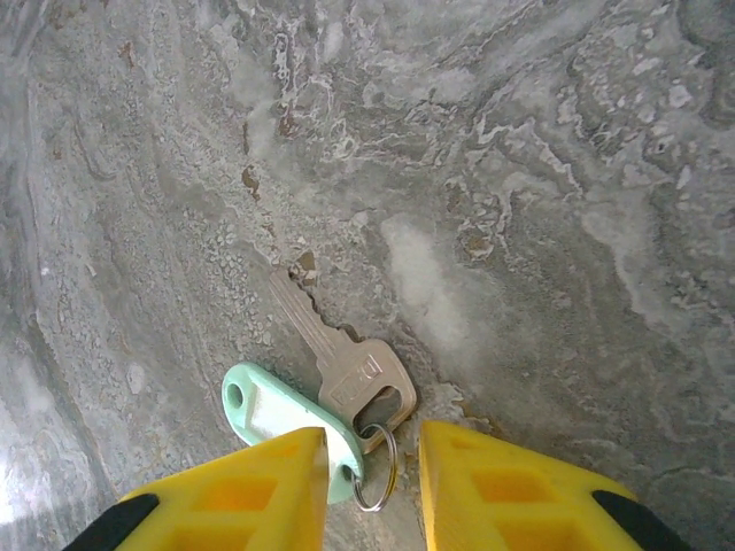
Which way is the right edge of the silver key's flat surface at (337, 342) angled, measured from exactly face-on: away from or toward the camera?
Toward the camera.
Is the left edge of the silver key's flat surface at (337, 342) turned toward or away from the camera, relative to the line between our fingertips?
Away from the camera.
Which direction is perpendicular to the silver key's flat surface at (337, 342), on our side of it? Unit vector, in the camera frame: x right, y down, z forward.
x=-0.53, y=-0.13, z=-0.83
